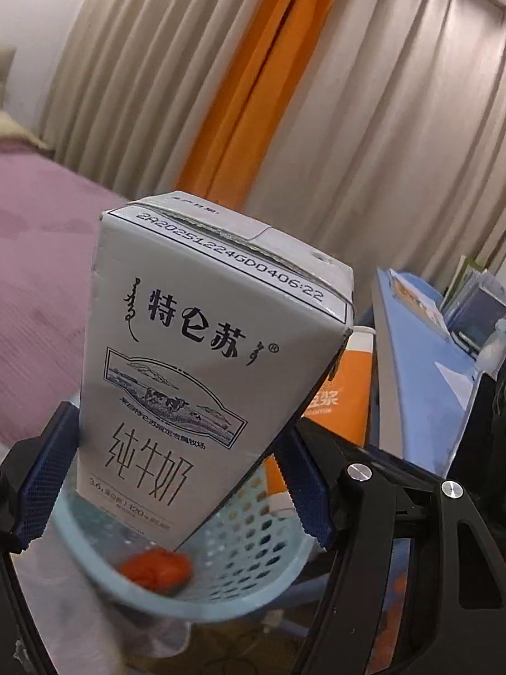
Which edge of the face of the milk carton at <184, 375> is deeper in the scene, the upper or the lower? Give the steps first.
Normal (right, down, forward): x=-0.21, y=0.44, z=-0.87
Result: Lower.
